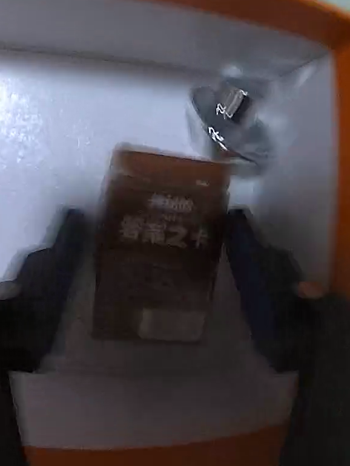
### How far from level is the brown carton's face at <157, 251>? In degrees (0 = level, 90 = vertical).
7 degrees

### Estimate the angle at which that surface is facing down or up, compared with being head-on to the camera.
down by 8 degrees

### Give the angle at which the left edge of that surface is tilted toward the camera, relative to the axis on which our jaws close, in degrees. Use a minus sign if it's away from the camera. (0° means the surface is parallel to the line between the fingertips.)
6

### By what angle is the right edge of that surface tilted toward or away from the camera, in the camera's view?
away from the camera by 7 degrees

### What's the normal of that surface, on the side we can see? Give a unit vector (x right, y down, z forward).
[0.17, 0.08, -0.98]

